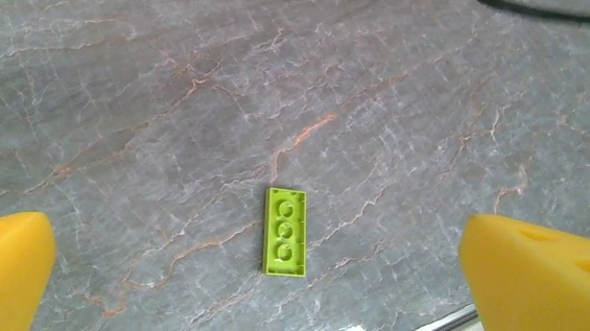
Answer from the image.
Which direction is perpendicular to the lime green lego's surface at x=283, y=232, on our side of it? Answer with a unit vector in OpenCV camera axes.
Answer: x=0.39, y=-0.21, z=-0.90
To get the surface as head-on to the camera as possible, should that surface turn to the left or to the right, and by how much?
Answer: Turn it 22° left
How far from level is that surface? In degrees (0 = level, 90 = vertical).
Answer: 2°
